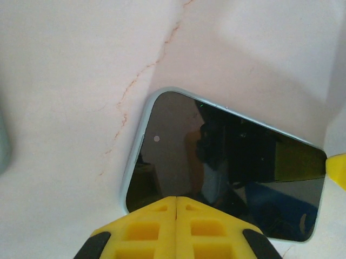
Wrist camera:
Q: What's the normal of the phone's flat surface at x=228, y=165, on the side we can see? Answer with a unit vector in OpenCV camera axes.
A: [0.36, 0.01, -0.93]
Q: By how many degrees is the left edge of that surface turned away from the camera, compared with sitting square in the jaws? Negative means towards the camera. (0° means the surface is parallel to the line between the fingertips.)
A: -22
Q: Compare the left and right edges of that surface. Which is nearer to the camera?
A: left
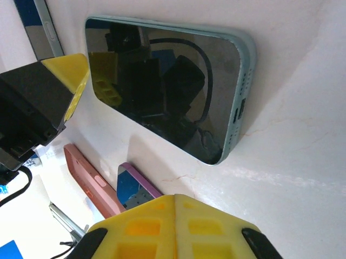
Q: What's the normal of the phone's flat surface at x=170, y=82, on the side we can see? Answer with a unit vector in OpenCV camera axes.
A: [-0.68, 0.32, -0.66]
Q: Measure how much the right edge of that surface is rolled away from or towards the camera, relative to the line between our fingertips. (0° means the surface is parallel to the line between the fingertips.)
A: 42° towards
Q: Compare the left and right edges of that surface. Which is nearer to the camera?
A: right
